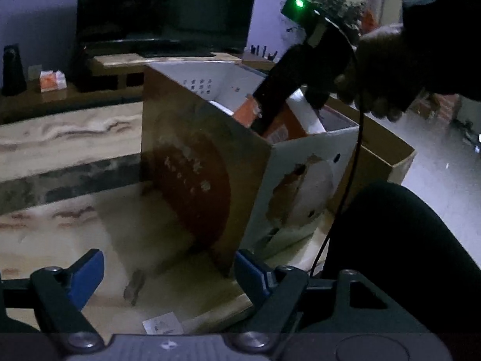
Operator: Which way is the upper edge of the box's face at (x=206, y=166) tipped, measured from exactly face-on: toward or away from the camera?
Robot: toward the camera
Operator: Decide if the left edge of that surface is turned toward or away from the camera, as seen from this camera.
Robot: away from the camera
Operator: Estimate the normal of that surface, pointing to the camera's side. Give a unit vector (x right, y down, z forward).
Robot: (-0.76, 0.21, -0.62)
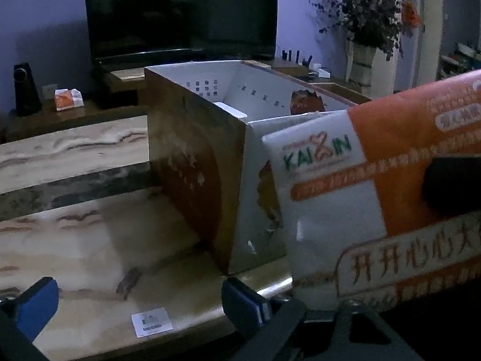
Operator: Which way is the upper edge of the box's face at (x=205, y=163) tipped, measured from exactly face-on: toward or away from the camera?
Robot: toward the camera
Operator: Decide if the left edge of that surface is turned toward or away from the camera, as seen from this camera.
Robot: away from the camera
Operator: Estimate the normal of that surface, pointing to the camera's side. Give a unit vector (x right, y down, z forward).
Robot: (-0.83, 0.21, -0.51)
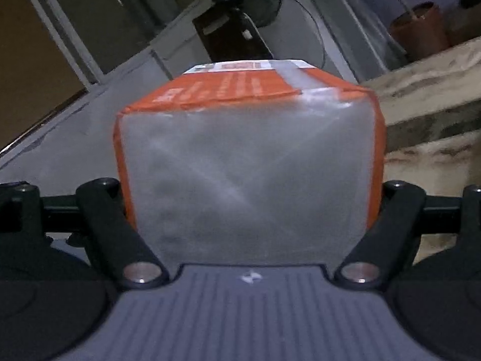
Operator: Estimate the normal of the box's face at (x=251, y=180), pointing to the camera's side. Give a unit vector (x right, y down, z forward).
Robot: (-0.04, 0.29, -0.96)
